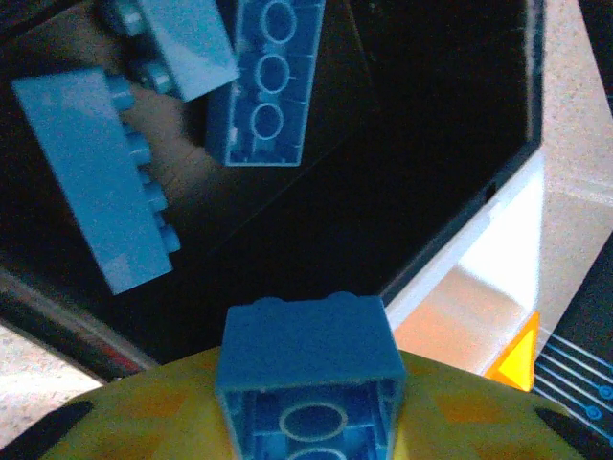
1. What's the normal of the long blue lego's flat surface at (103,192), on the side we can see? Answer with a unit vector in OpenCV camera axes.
x=0.58, y=0.40, z=-0.71
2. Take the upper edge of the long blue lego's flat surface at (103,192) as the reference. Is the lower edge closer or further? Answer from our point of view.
Further.
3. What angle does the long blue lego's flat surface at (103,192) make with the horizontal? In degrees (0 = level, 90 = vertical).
2 deg.
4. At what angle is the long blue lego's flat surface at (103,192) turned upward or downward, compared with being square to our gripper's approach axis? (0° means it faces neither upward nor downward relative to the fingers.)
Down by 3 deg.
